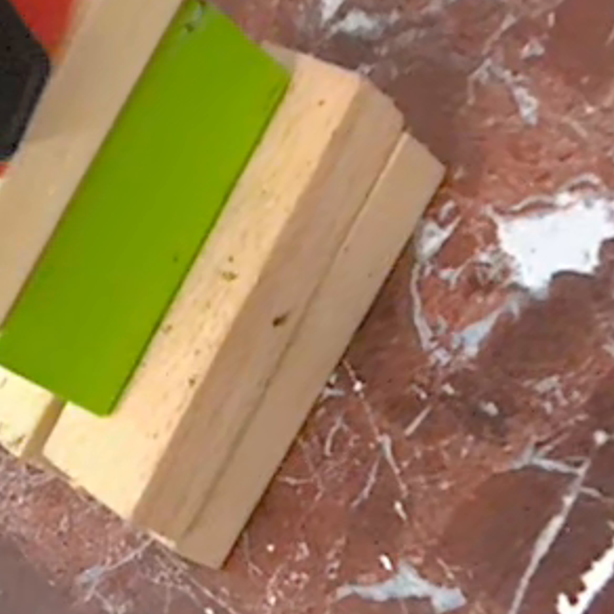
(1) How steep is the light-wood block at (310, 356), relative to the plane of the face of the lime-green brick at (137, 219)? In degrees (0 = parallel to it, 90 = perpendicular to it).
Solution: 1°
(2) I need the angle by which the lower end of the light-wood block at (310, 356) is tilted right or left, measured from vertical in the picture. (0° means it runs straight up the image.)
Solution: 29° left
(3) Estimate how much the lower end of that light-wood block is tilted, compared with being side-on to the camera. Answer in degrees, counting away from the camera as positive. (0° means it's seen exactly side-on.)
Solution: -1
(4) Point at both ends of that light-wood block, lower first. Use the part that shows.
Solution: (195, 564) and (426, 146)
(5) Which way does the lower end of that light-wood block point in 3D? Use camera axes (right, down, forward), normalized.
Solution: [-0.51, 0.86, -0.04]
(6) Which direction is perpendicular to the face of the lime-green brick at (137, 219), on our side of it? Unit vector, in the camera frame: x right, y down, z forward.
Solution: [0.68, 0.36, -0.64]
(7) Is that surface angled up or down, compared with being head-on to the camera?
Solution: down
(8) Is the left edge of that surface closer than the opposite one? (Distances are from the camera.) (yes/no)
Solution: yes
